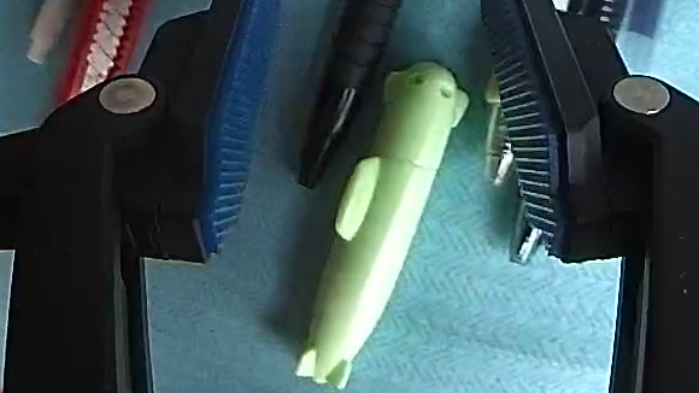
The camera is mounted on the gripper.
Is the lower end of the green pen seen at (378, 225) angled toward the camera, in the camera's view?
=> nope
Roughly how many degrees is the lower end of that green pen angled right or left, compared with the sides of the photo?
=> 21 degrees left
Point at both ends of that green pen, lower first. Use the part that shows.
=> (316, 382) and (436, 63)
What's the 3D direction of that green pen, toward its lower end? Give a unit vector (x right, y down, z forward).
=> (-0.33, 0.94, 0.11)
